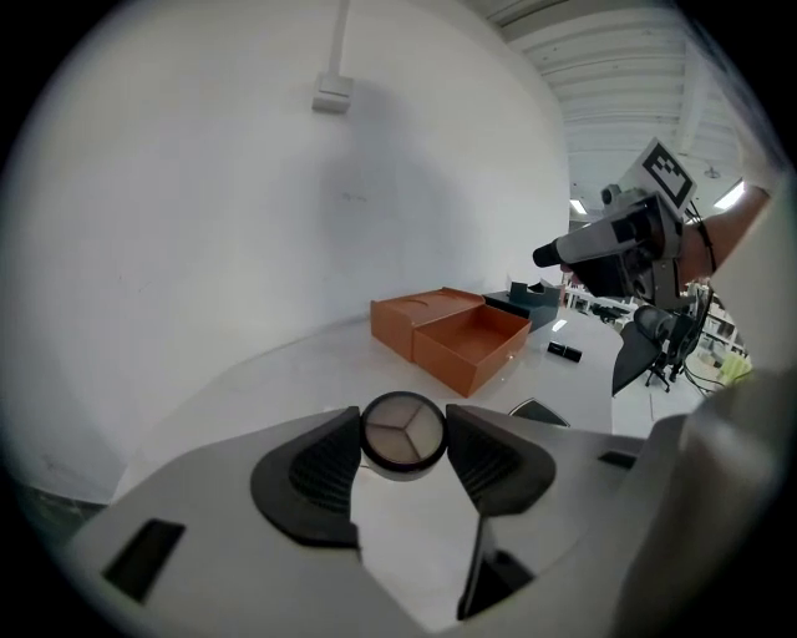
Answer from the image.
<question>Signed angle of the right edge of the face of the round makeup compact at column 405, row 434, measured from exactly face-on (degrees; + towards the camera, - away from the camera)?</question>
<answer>-2</answer>
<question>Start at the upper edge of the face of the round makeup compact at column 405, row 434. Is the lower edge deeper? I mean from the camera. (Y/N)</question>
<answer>N</answer>
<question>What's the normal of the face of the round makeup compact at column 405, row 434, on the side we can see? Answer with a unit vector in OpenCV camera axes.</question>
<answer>(0.00, -0.77, -0.64)</answer>
